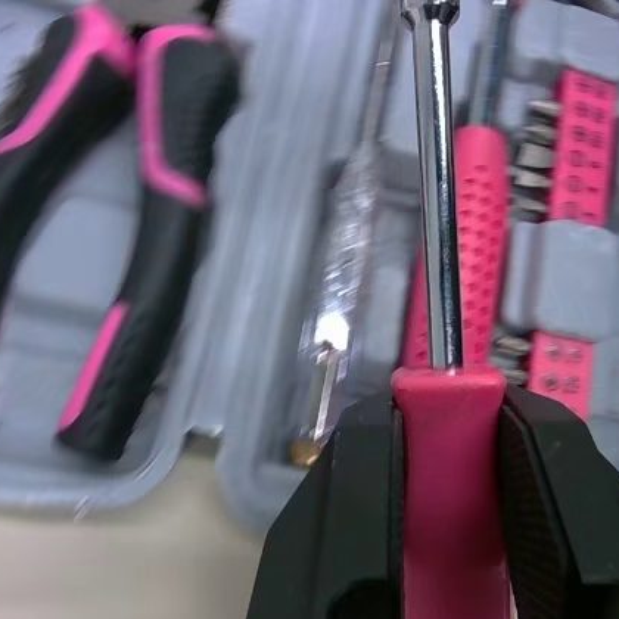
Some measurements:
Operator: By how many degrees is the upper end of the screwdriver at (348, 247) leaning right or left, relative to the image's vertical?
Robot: 11° right
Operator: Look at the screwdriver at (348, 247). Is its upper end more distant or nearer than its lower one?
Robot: more distant
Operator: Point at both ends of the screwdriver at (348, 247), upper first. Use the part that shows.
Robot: (396, 0) and (306, 467)
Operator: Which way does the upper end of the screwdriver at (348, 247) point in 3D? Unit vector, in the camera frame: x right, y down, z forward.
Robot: [0.19, -0.96, 0.20]
